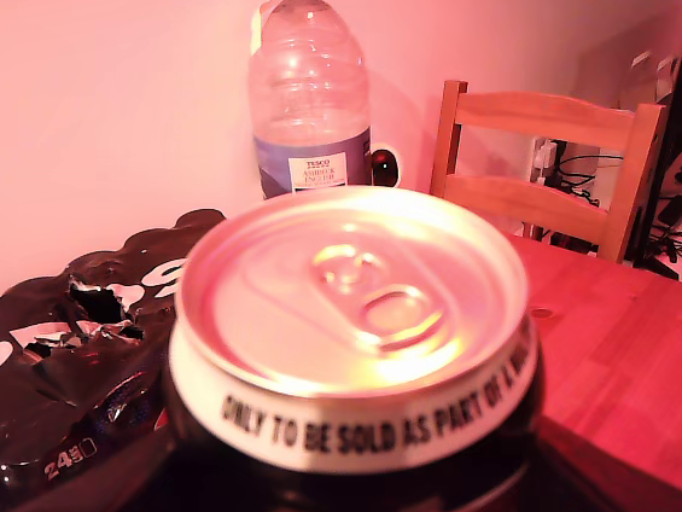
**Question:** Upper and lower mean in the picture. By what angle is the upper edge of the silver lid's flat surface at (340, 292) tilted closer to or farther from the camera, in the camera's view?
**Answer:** 48 degrees farther

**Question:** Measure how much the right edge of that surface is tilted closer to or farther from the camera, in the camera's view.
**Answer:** 3 degrees closer

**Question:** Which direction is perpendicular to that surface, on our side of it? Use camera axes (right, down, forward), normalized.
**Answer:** x=-0.04, y=-0.79, z=-0.61

